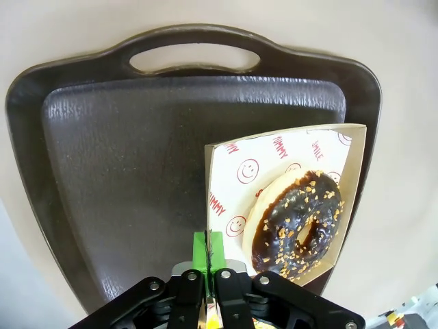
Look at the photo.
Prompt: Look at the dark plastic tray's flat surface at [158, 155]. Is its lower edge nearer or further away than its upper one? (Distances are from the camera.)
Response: Further away

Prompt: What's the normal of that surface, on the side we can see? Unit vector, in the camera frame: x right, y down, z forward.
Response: (0.13, 0.41, -0.90)

